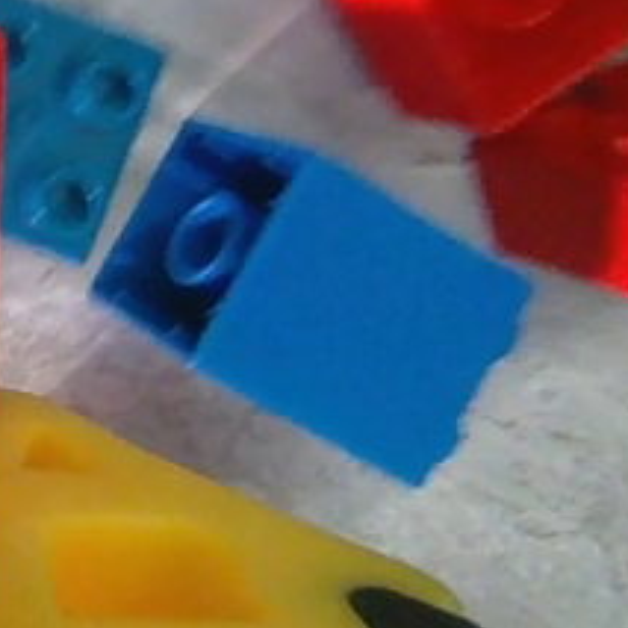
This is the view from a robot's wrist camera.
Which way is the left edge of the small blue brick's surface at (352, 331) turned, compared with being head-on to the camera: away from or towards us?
towards

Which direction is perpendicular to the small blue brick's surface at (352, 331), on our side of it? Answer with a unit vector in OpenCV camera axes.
x=0.51, y=0.27, z=-0.82

